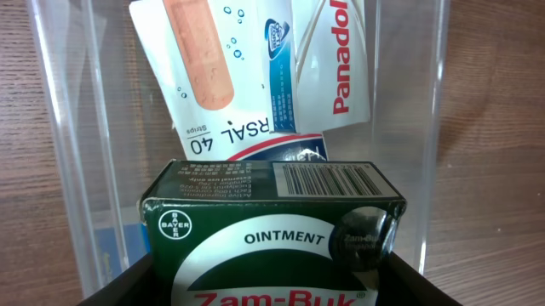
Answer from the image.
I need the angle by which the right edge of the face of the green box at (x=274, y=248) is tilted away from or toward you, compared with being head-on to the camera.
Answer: Away by 4°
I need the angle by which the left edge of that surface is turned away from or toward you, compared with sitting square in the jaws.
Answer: Toward by 3°
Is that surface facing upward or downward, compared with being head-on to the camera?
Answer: Down
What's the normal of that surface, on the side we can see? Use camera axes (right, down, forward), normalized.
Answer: [0.05, 0.34, -0.94]
